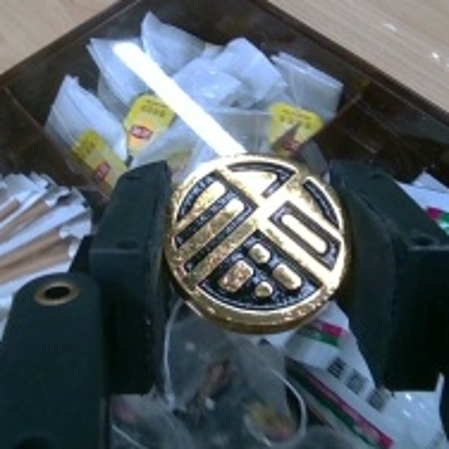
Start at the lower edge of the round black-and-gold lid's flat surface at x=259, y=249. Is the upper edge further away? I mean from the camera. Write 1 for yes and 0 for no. 1
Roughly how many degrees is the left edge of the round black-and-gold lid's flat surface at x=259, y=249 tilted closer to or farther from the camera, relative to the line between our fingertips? 4° farther
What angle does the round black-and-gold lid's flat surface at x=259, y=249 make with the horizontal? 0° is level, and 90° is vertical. 3°
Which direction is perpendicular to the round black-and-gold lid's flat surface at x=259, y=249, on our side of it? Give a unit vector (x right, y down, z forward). x=-0.04, y=-0.41, z=-0.91
